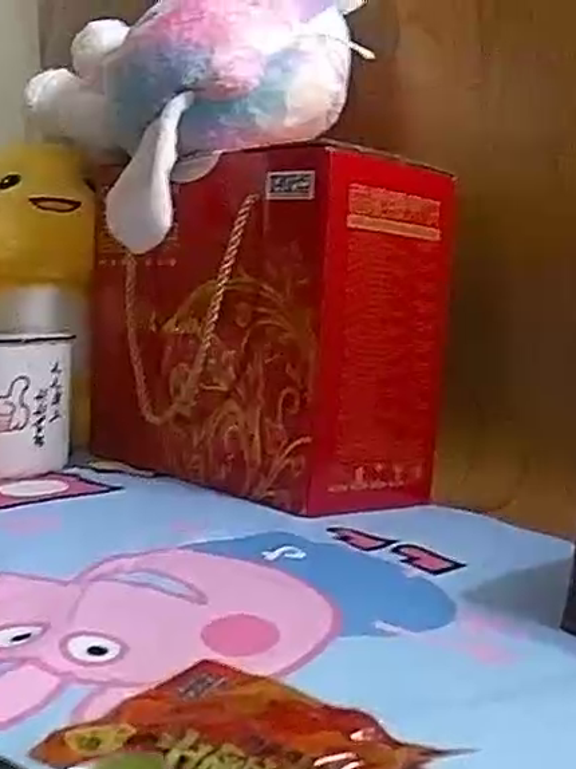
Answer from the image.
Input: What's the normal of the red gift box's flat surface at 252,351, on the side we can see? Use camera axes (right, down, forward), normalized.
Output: x=-0.70, y=0.02, z=-0.71
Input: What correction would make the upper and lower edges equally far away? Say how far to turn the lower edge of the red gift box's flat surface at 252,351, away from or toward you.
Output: 0 deg
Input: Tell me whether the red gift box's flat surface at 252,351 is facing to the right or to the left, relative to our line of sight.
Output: left
